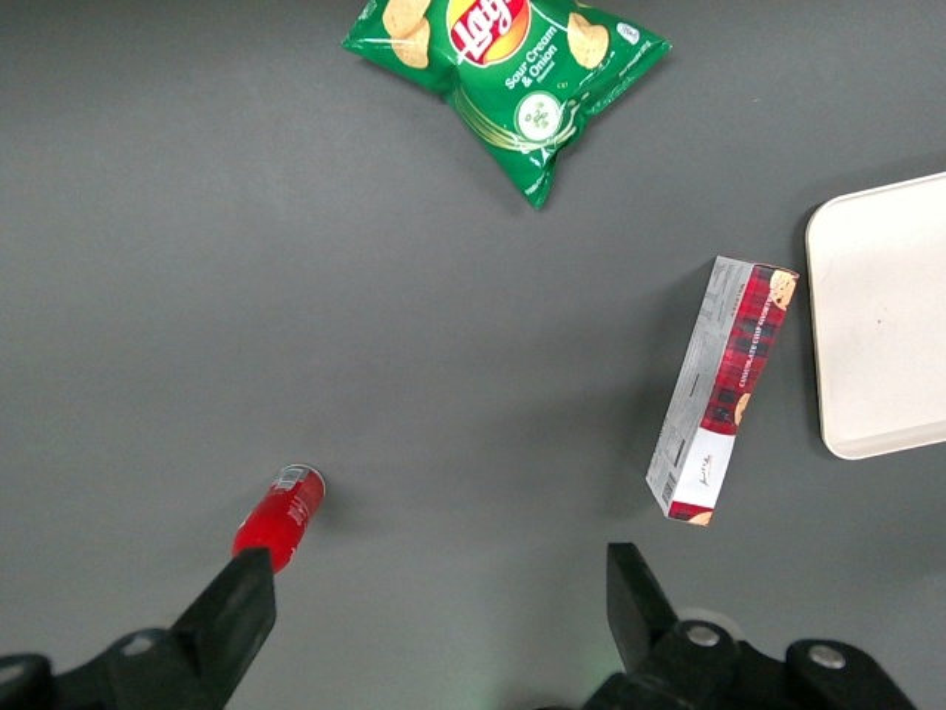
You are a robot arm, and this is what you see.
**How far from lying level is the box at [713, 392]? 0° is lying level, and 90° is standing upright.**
1 degree.

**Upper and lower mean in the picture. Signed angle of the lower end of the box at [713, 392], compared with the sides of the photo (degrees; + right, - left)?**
-19

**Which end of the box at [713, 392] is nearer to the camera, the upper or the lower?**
The upper end.

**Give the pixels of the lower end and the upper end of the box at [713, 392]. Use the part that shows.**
[671, 517] and [756, 262]

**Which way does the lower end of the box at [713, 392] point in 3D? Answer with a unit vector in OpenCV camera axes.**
x=-0.22, y=0.95, z=0.21

